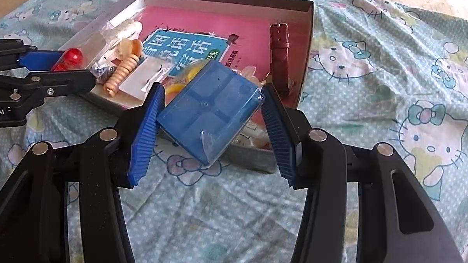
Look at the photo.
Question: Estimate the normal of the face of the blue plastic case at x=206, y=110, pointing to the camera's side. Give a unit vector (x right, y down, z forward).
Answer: [-0.13, -0.21, -0.97]

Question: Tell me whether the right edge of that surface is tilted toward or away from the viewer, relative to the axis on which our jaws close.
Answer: Toward the viewer.

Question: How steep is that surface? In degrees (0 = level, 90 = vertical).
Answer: 18 deg.

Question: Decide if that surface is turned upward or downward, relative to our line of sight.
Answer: Upward.

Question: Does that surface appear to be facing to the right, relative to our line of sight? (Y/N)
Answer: N

